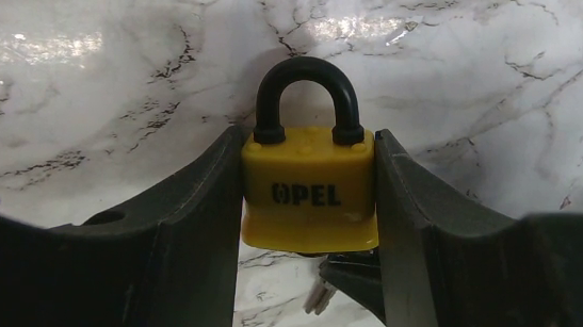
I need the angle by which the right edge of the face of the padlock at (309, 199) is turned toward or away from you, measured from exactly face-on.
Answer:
Toward me by 5 deg.
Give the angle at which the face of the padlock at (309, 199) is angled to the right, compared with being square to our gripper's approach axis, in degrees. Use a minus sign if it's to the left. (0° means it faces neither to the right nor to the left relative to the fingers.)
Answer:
-2
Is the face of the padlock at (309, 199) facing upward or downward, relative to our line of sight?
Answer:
Downward.
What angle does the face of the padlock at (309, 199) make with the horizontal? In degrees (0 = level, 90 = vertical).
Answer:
21 deg.
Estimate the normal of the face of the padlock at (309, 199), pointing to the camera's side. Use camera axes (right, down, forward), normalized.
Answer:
(-0.12, 0.46, -0.88)
